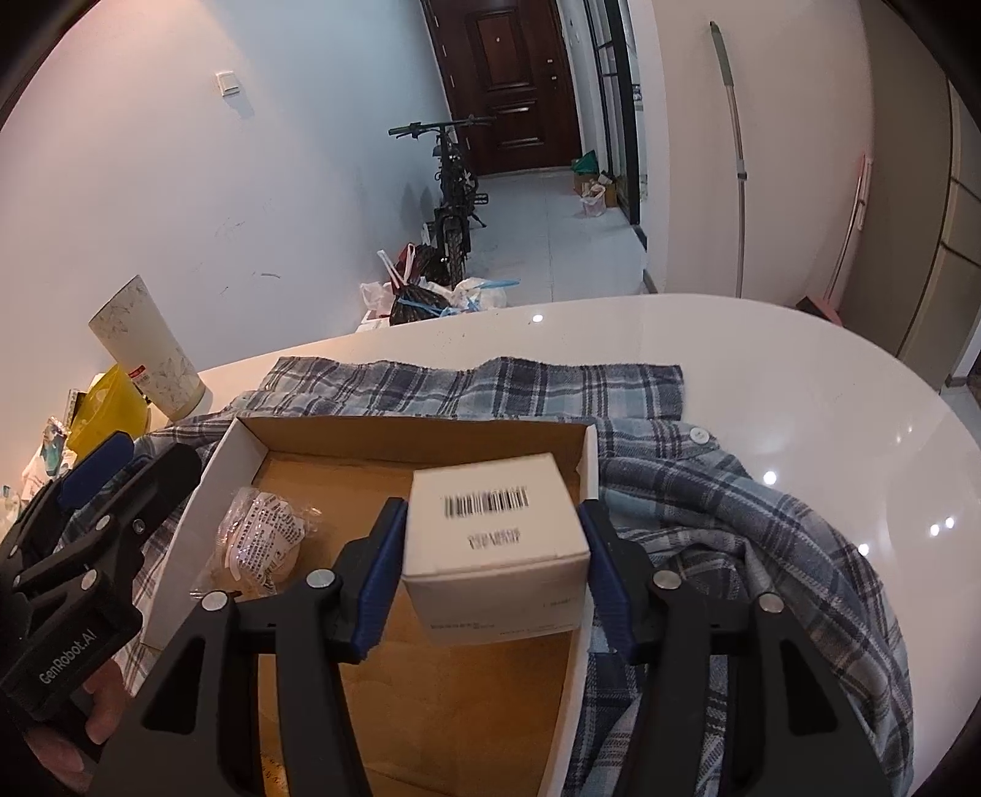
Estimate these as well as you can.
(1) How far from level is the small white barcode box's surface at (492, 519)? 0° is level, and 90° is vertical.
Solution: 17°
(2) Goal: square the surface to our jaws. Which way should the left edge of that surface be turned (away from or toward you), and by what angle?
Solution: turn it 4° toward me
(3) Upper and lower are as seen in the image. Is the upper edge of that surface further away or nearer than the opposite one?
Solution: further away
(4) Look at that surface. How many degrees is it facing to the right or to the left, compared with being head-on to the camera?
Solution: 5° left
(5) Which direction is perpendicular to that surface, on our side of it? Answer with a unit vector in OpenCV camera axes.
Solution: (-0.07, -0.87, -0.49)
